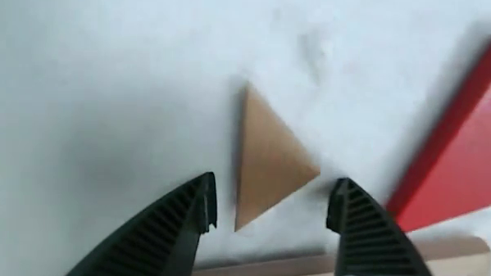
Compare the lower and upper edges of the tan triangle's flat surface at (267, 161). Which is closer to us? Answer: the upper edge
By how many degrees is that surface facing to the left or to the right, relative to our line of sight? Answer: 4° to the right
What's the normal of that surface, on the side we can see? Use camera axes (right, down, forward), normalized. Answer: (0.02, 0.41, -0.91)
